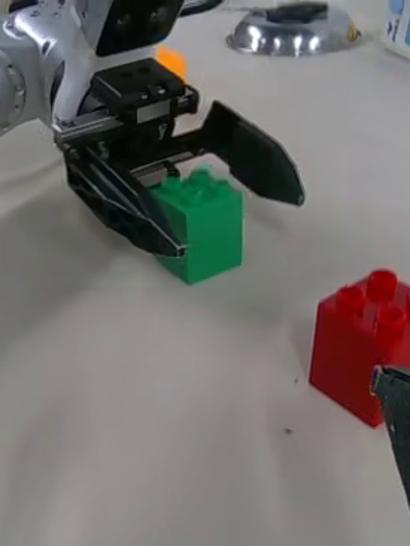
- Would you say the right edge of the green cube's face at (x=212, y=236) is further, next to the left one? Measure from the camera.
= yes
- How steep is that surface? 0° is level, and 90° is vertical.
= 89 deg
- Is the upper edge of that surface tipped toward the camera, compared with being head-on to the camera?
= yes
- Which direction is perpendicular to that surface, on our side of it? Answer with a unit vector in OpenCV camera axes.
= x=0.57, y=0.44, z=-0.69
